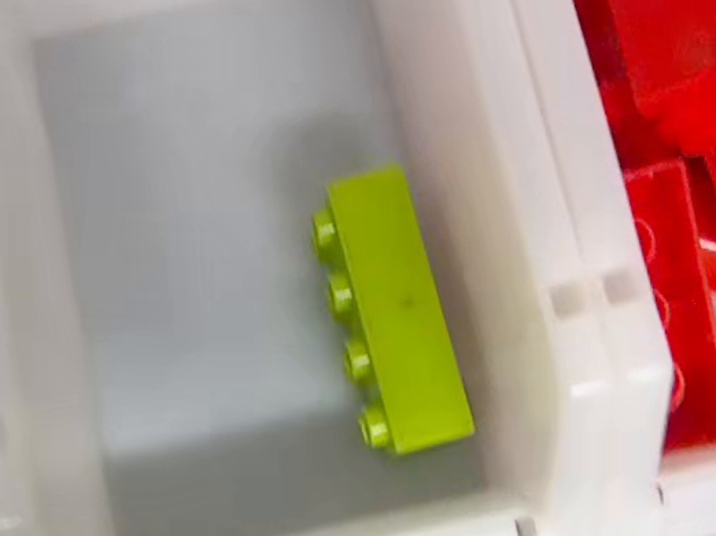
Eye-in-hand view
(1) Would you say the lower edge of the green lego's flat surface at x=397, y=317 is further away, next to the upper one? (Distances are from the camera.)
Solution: no
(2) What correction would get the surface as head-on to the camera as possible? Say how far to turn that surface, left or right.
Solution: turn it 6° left
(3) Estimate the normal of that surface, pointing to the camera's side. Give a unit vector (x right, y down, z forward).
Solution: (0.05, -0.25, -0.97)
